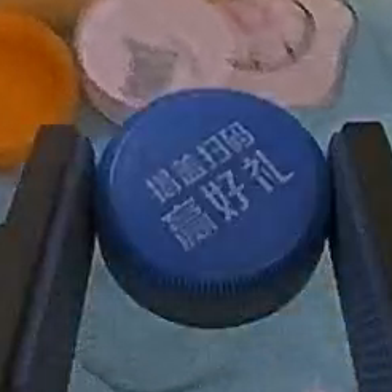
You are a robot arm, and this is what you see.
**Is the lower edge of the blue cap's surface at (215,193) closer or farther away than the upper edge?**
closer

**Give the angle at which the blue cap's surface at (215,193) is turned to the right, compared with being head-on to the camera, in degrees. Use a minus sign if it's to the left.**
-3

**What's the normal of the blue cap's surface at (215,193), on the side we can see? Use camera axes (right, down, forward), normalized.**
[-0.06, -0.38, -0.92]

